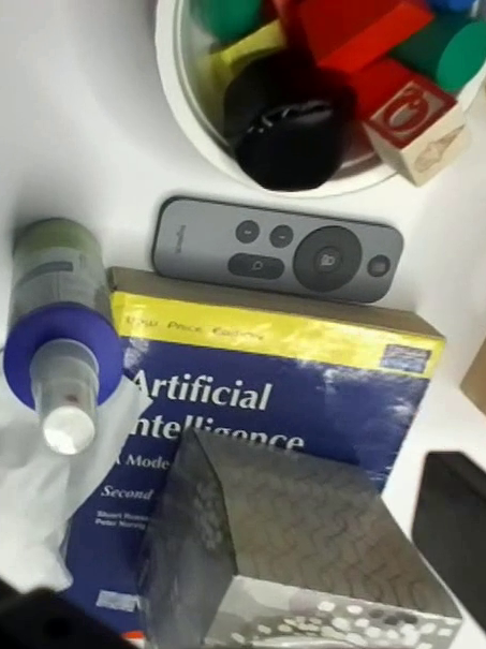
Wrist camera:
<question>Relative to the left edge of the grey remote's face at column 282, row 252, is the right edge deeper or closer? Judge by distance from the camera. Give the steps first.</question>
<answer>Normal (right, down, forward): x=0.23, y=0.37, z=-0.90
Result: Deeper.</answer>
